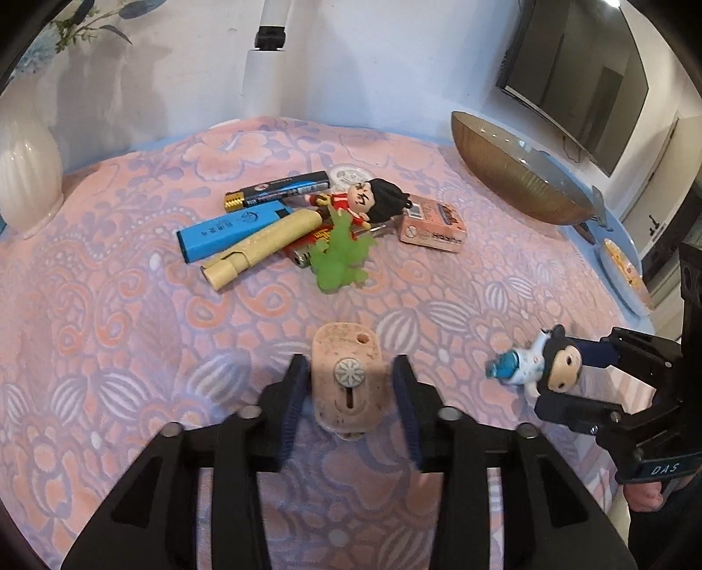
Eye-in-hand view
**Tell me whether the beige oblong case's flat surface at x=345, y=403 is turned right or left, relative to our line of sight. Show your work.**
Normal (right, down, forward): [0.26, -0.52, -0.81]
Result: Right.

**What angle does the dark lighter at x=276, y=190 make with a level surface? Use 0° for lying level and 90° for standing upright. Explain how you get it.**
Ends: left x=223, y=204; right x=329, y=179
Axis, right to left (right, down, forward): [-0.95, 0.25, -0.20]
Up: [0.22, -0.61, -0.76]
Result: 12°.

